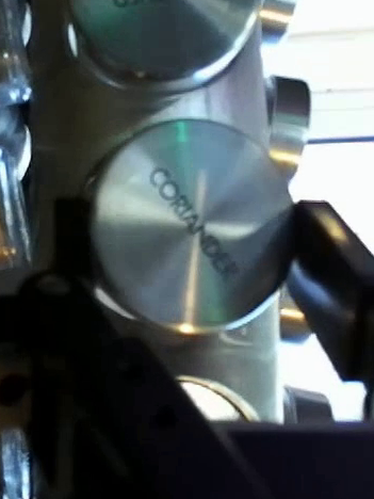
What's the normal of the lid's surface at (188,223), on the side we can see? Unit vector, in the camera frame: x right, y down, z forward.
(0.16, -0.13, -0.98)

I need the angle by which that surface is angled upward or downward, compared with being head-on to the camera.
upward by 9°

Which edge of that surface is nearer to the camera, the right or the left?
the left edge

